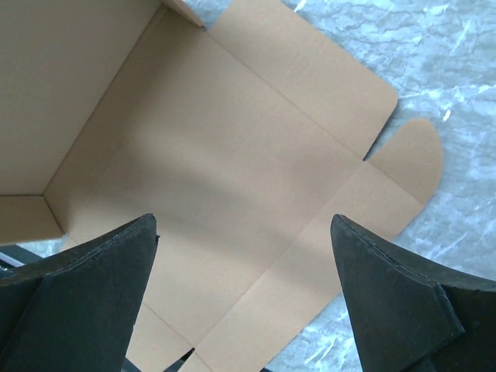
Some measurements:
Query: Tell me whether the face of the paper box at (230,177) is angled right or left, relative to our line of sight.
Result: left
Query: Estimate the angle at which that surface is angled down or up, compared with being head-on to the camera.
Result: 4 deg down
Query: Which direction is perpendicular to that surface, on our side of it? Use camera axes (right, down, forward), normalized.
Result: [-0.24, 0.09, -0.97]
